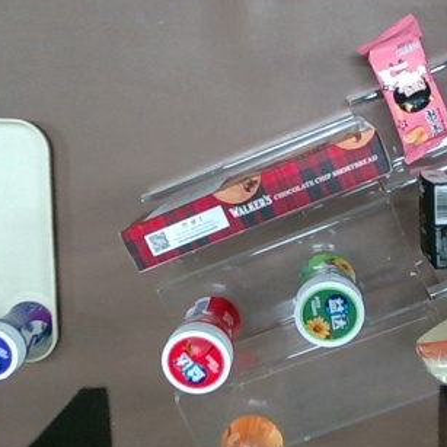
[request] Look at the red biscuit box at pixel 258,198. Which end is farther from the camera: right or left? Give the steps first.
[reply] Ends: left 129,253; right 382,145
Axis, right to left (right, down, forward): x=-0.89, y=0.38, z=0.24
Result: The left end
